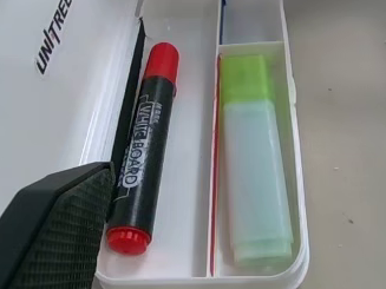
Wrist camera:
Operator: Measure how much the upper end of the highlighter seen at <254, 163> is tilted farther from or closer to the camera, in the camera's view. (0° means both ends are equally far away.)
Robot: farther from the camera by 35 degrees
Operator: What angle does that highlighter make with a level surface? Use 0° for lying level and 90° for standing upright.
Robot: 2 degrees
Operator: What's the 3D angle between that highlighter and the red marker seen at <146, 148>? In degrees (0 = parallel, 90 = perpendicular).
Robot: 6 degrees
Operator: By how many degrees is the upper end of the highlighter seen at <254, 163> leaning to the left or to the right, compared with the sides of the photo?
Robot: to the left by 6 degrees
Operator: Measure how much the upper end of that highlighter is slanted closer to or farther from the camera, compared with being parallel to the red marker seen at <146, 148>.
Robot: closer to the camera by 2 degrees
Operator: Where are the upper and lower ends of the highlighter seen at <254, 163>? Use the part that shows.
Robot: <243, 53> and <266, 273>
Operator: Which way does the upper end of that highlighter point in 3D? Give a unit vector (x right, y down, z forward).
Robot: (-0.01, -0.82, 0.58)
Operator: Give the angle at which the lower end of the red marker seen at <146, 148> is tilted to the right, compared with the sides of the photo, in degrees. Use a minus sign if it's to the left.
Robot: -10
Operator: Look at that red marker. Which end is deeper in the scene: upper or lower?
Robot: the upper end
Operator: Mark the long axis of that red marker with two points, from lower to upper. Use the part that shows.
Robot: <127, 255> and <166, 42>
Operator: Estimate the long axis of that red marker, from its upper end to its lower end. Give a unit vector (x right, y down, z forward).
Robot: (-0.09, 0.80, -0.60)
